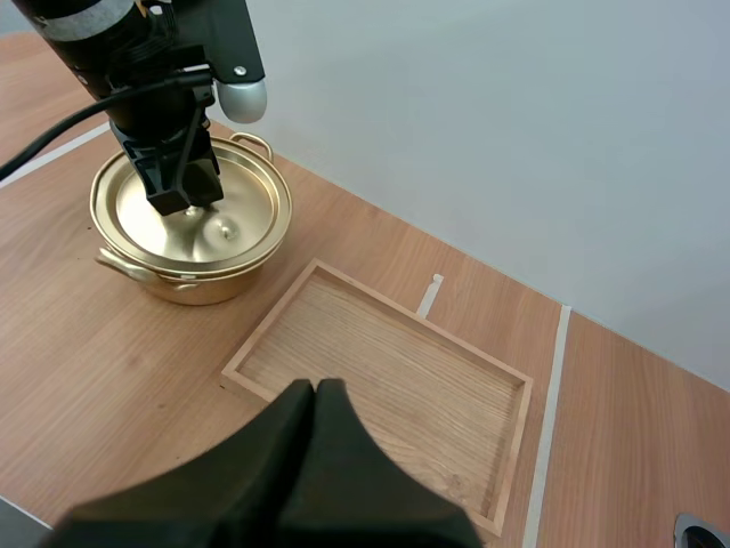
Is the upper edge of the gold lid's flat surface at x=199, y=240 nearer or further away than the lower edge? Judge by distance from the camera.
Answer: Further away
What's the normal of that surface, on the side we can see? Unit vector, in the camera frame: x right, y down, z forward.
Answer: (0.27, -0.60, -0.75)
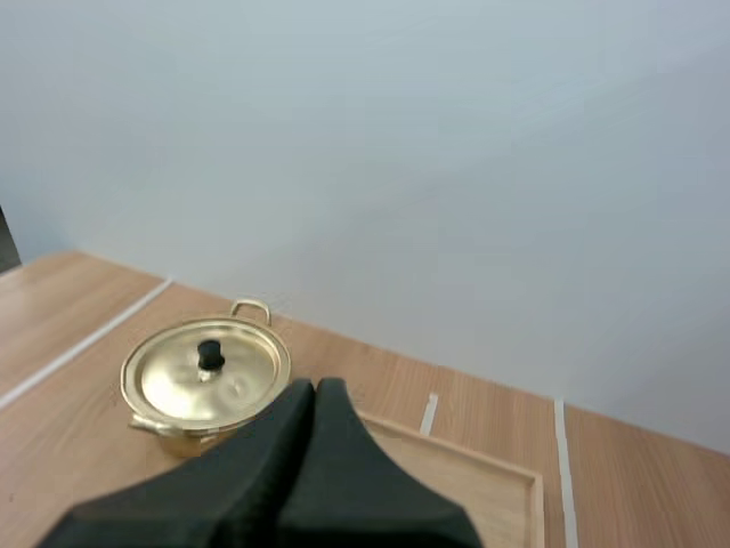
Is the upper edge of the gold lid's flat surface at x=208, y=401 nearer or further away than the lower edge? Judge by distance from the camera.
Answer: Further away
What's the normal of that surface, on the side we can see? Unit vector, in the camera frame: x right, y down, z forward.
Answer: (0.14, -0.86, -0.49)
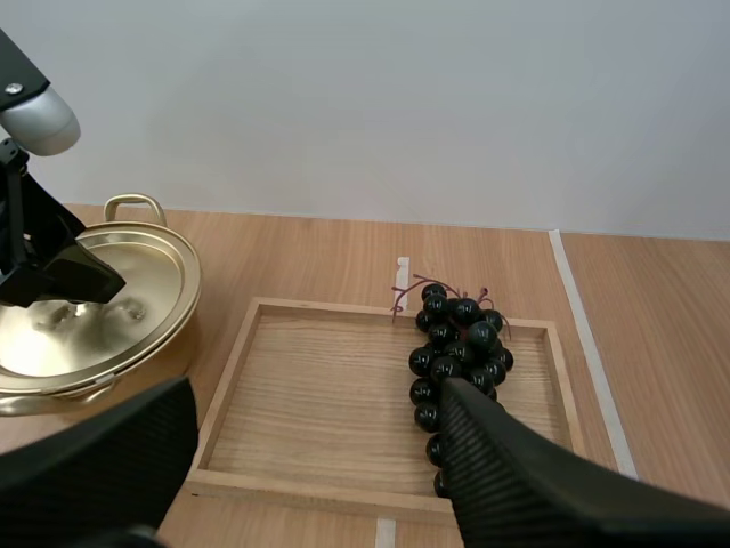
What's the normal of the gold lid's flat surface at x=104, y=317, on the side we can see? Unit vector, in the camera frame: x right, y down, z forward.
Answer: (0.02, -0.73, -0.69)
